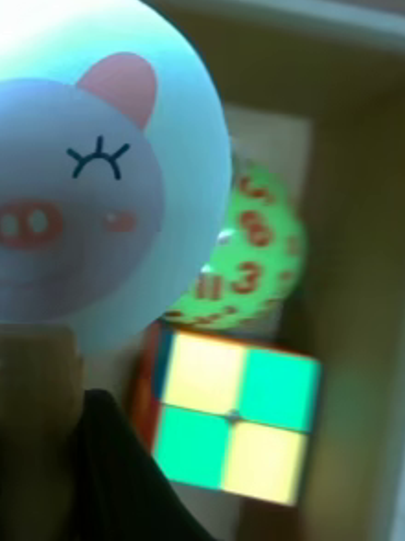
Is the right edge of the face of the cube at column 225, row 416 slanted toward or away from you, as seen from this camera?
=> away from me
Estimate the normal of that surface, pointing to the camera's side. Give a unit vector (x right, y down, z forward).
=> [0.22, 0.06, -0.97]
